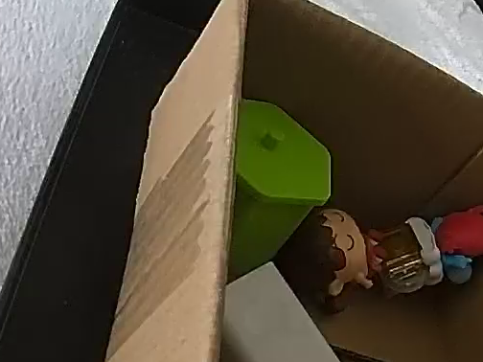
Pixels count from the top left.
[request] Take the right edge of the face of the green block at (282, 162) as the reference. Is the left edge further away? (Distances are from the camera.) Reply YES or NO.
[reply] NO
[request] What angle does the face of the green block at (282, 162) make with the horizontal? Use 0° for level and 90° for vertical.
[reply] 3 degrees
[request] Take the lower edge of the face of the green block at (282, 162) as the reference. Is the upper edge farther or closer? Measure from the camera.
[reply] farther
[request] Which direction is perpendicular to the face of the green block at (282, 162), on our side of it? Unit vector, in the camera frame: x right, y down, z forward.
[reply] (0.44, -0.62, -0.65)
